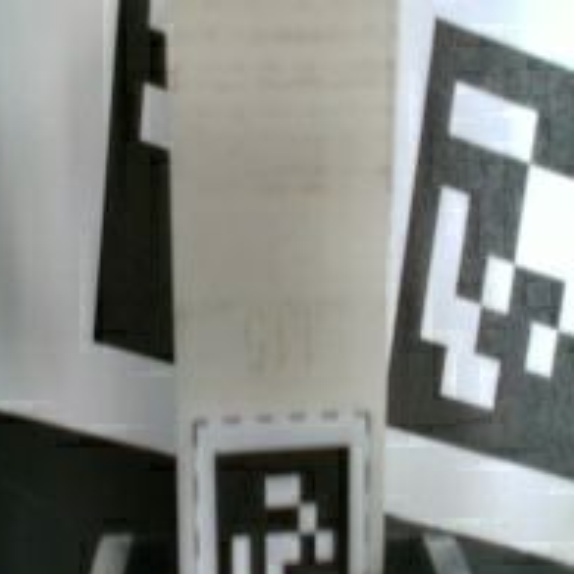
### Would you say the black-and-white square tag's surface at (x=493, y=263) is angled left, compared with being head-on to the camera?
No

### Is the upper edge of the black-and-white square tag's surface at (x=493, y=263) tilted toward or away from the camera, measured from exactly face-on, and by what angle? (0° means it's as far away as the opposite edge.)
8° toward

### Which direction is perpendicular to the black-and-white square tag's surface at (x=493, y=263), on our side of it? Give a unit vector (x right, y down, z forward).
x=0.15, y=0.14, z=-0.98

